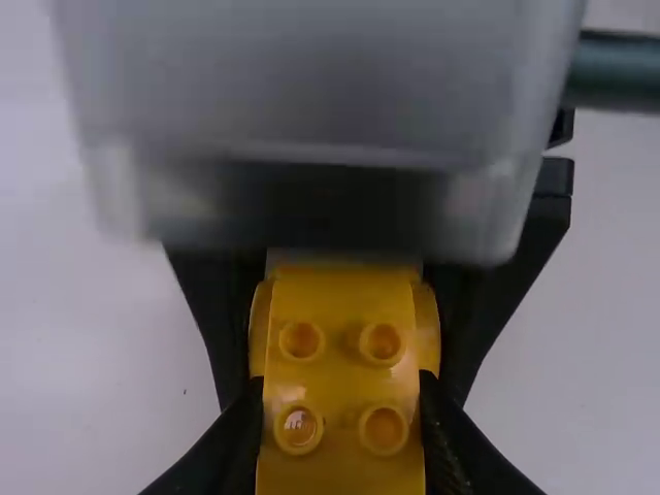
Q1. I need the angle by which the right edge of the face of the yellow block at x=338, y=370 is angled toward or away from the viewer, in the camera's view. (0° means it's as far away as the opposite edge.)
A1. Away by 1 degree

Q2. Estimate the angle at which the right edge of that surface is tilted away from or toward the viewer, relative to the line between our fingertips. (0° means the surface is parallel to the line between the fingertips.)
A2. Away by 1 degree

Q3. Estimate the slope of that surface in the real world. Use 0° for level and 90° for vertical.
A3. 1 degree

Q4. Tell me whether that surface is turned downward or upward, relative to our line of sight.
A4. Up

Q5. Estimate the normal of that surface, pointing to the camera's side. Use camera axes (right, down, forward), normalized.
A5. [-0.01, -0.43, -0.90]

